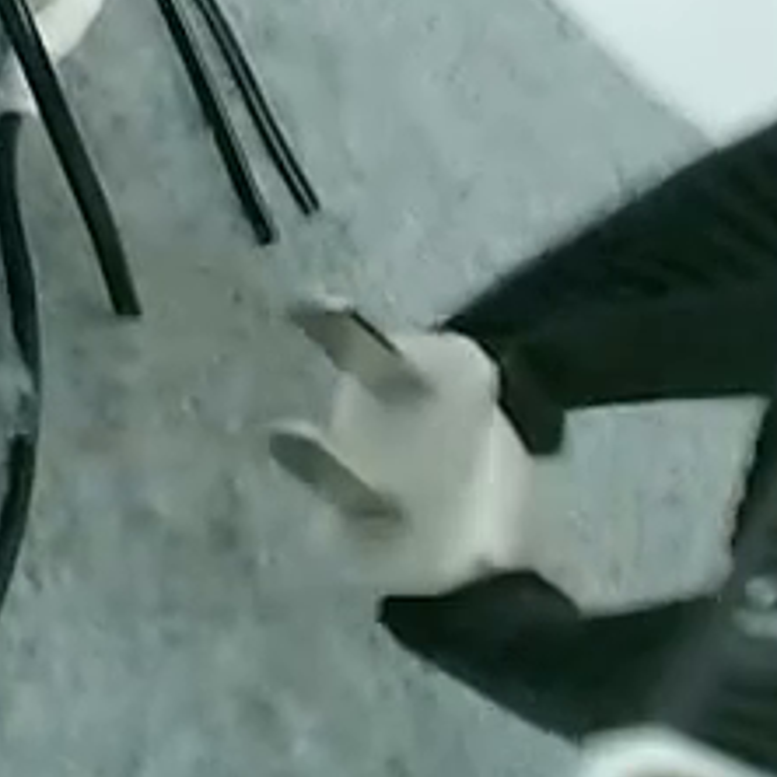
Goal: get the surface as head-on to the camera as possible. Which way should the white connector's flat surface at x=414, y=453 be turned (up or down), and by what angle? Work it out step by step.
Normal (right, down, forward): [-0.18, -0.42, -0.89]
Result: Turn it down by 23°.
